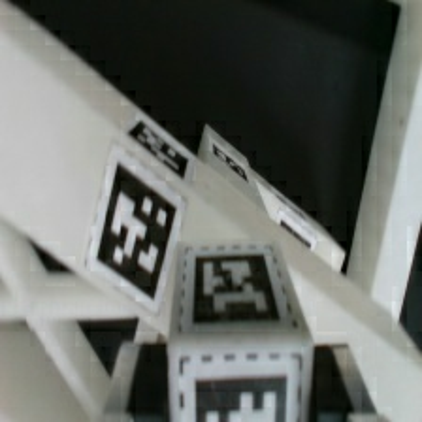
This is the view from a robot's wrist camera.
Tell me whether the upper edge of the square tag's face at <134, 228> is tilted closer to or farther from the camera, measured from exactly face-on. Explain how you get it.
Normal (right, down, forward): x=-0.05, y=0.25, z=-0.97
Result: Closer

